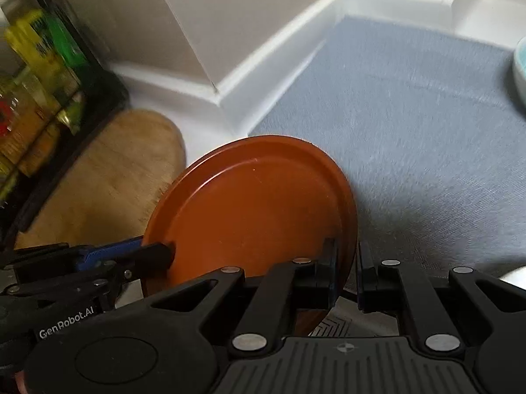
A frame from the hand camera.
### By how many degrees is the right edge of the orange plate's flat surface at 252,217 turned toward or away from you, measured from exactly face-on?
toward me by 30°

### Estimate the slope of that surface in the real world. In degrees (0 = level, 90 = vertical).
9°

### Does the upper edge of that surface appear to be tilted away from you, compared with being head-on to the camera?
yes

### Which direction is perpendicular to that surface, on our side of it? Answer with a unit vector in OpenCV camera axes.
x=-0.44, y=-0.40, z=-0.80

